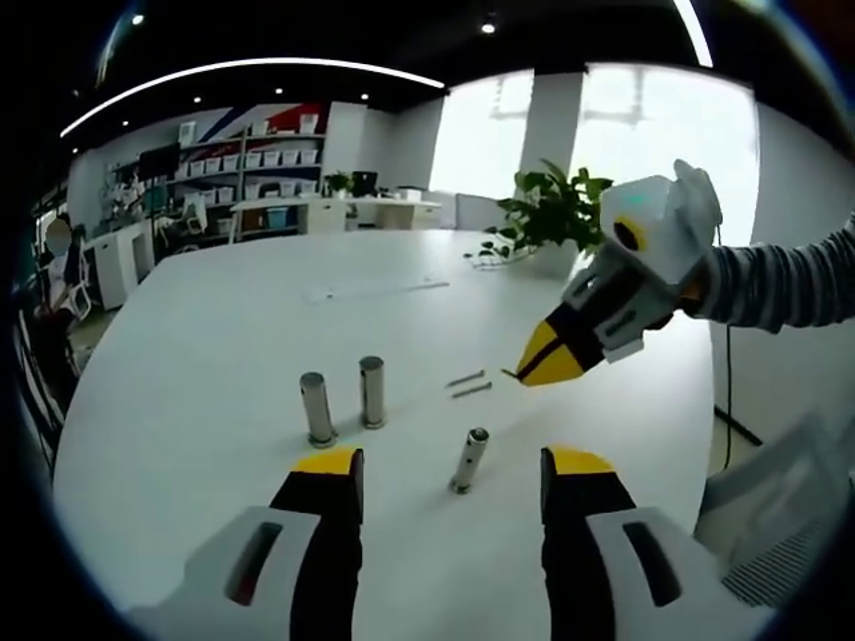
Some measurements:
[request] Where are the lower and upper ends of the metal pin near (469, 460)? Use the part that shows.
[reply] (457, 493) and (481, 427)
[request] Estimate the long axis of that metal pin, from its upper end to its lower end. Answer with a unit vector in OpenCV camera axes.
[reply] [-0.13, 0.90, 0.41]
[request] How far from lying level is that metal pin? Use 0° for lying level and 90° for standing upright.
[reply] 88°
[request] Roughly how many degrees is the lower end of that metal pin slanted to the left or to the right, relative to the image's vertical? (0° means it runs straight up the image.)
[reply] left by 20°
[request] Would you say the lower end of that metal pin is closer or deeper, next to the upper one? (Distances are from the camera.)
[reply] deeper
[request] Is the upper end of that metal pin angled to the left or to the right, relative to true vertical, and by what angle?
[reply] 0°
